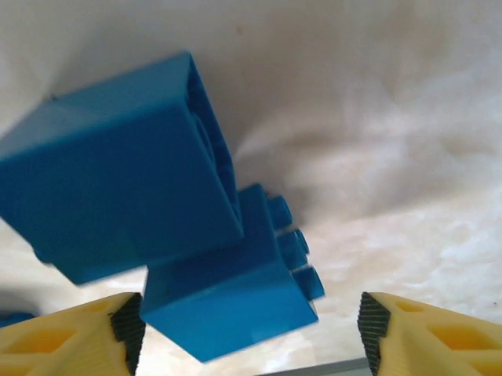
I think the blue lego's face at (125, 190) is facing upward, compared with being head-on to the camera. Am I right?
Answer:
no
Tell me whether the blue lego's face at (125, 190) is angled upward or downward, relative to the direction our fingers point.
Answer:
down
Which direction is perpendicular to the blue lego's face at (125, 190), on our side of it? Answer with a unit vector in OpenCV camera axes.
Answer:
[0.14, 0.57, -0.81]
